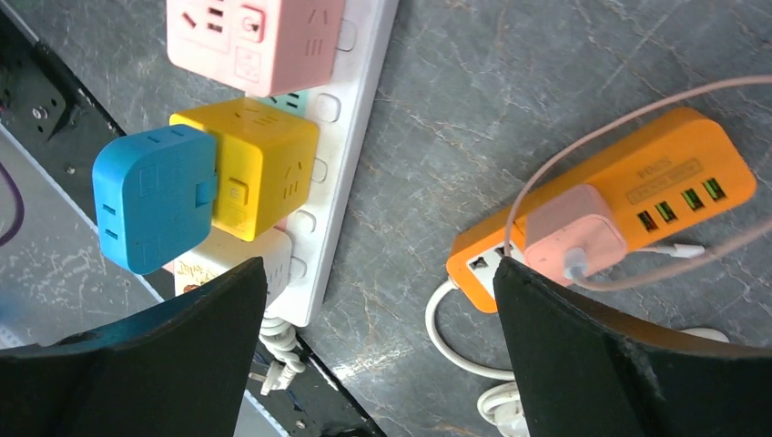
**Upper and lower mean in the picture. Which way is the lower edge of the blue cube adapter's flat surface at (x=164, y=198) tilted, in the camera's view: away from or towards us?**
Away.

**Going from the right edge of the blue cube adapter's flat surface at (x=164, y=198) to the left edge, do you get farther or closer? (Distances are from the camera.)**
Closer.

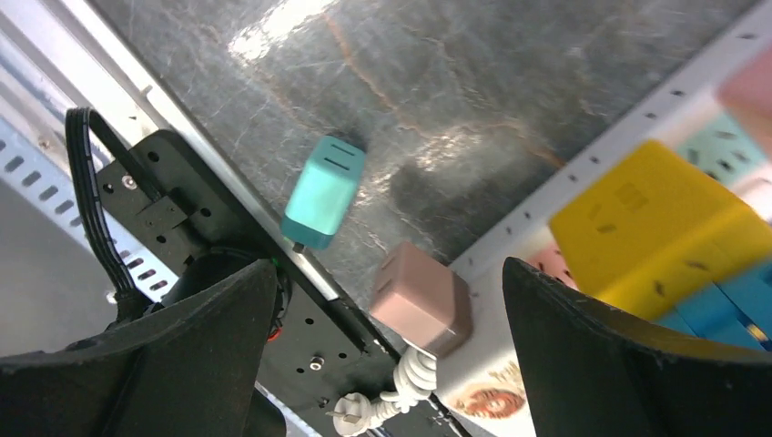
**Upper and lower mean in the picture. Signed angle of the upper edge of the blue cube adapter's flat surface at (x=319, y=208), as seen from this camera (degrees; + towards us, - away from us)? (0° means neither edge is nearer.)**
26

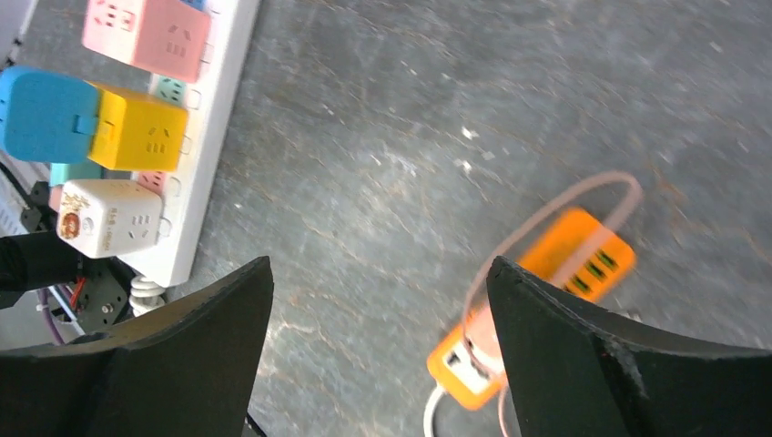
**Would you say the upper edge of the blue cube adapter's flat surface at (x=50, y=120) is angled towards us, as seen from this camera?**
Yes.

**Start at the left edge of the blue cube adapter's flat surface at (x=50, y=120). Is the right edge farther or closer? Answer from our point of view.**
Farther.

